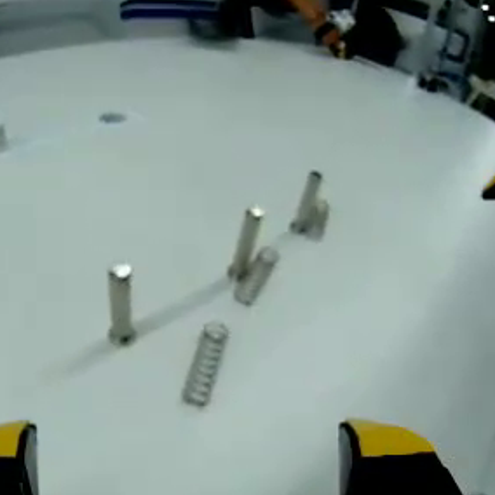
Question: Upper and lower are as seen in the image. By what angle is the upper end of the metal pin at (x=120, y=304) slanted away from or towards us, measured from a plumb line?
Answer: 1° towards us

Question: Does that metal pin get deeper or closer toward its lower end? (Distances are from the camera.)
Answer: deeper

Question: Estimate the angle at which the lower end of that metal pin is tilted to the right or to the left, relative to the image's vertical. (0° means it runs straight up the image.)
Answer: 3° to the right

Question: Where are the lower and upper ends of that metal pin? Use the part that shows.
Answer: (x=122, y=344) and (x=118, y=264)

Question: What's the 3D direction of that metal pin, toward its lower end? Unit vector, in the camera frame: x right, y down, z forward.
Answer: [-0.21, 0.74, 0.64]

